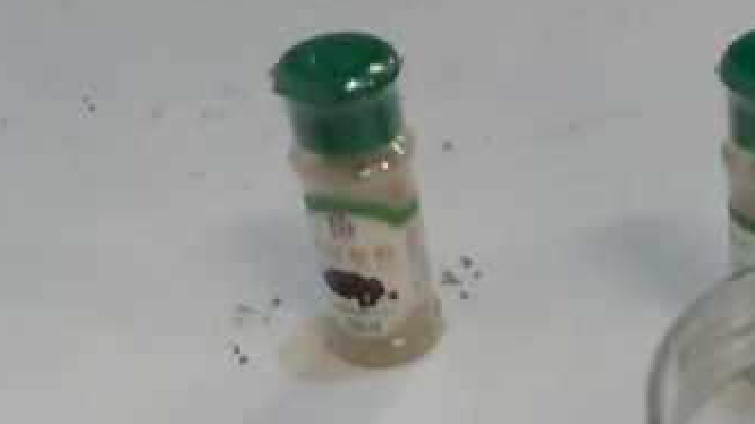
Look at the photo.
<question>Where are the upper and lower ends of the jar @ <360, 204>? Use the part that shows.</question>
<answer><327, 34> and <390, 364></answer>
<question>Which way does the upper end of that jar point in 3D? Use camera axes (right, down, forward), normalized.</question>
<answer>[-0.14, -0.84, -0.52]</answer>
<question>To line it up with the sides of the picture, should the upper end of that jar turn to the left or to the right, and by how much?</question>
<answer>Turn it 11° to the right.</answer>
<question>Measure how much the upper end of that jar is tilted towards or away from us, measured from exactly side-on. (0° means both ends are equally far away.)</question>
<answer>31° towards us.</answer>
